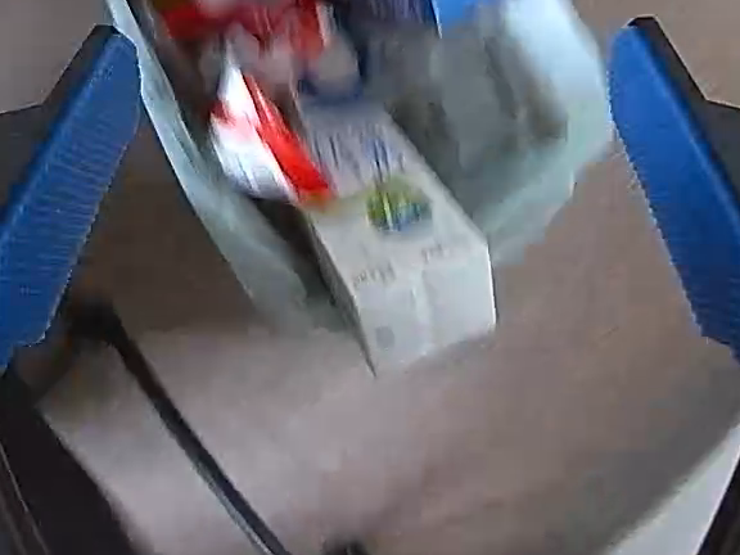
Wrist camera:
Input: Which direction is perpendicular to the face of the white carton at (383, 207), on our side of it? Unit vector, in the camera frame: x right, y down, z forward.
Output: [-0.09, -0.66, -0.74]
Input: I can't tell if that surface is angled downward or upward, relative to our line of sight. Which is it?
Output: upward
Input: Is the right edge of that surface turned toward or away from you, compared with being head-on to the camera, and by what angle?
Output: toward me by 7°
